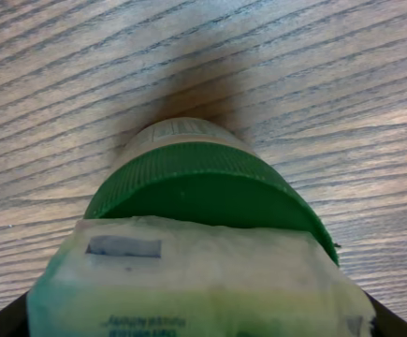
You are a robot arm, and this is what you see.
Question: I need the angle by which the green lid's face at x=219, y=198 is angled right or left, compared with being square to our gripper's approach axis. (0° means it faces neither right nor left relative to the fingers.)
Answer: 6° right

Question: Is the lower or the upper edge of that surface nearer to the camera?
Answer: upper

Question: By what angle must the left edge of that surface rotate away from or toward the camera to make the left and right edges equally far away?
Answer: turn it 11° away from the camera

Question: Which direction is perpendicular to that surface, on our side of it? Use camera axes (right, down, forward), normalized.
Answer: x=0.13, y=0.26, z=-0.96

